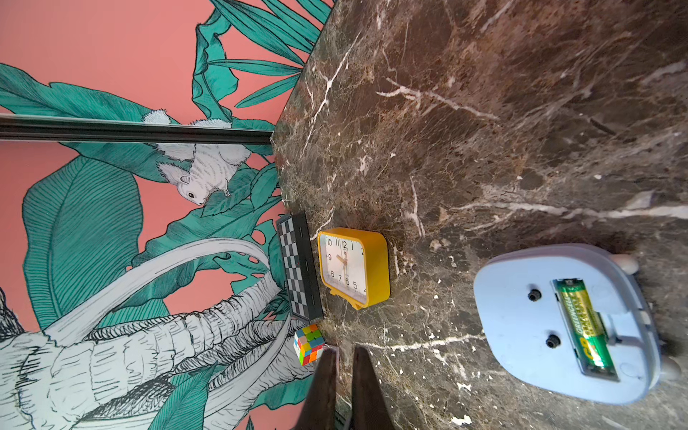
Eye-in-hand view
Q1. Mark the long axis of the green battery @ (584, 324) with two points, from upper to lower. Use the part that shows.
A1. (567, 278) and (603, 376)

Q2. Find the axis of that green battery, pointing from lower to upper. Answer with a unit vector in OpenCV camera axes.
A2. (-0.27, -0.95, 0.14)

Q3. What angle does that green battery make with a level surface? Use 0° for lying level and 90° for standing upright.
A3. 2°

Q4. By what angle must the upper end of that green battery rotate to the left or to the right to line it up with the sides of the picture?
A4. turn it right by 20°

